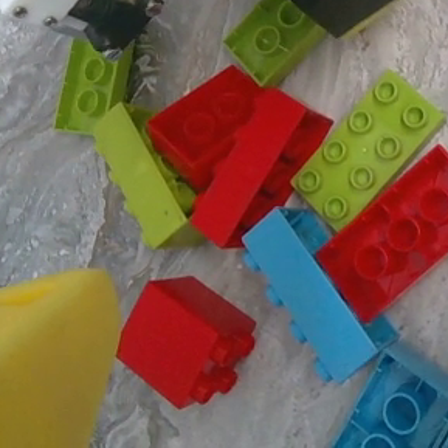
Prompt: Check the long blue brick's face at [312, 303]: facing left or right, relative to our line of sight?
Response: Left.

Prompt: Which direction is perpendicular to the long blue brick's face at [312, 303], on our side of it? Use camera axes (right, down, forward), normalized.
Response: [-0.51, -0.01, -0.86]

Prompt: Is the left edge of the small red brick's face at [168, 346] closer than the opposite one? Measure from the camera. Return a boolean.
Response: False

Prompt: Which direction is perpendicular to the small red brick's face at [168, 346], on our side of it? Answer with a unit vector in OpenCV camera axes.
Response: [-0.50, -0.02, -0.86]

